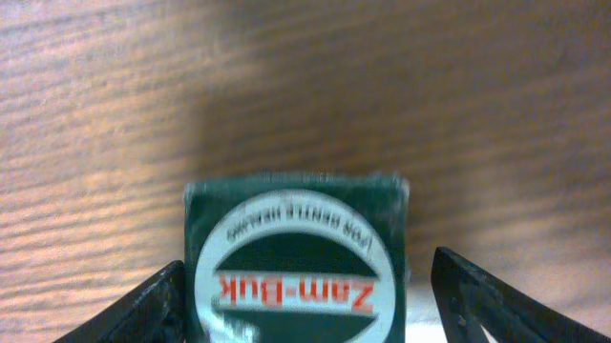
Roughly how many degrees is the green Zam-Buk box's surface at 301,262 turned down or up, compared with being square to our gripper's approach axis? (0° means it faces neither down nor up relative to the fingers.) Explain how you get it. Normal (right, down, forward): [-0.08, -0.01, -1.00]
Fingers: [0.00, -0.42, 0.91]
Result: Up by 25°
